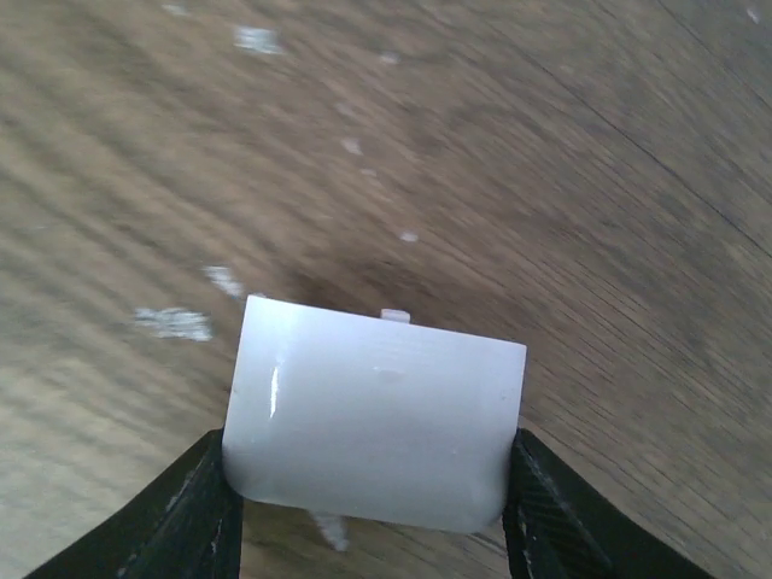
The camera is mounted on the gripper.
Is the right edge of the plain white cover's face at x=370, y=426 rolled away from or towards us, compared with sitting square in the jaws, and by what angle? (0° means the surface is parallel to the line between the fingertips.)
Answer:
Away by 6 degrees.
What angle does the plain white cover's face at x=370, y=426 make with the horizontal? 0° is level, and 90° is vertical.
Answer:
8 degrees.
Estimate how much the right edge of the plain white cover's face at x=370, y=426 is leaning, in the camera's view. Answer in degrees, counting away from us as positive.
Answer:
4
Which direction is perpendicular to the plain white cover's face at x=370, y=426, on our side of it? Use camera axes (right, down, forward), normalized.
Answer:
x=0.09, y=-0.07, z=-0.99
